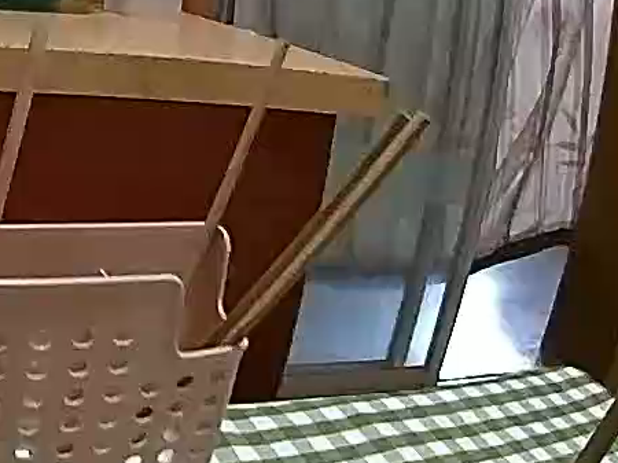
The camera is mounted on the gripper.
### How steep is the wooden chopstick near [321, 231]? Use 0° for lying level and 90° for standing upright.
59°

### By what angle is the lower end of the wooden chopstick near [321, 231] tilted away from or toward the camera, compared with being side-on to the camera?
away from the camera by 32°

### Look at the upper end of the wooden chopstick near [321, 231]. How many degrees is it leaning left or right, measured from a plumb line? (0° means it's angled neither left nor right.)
right by 27°

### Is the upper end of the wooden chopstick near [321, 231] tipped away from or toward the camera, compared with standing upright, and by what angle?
toward the camera by 18°

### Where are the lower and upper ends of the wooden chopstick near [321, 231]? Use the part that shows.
[214, 348] and [421, 110]

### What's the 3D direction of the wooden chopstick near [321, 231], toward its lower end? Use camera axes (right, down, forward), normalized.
(-0.58, 0.63, 0.52)

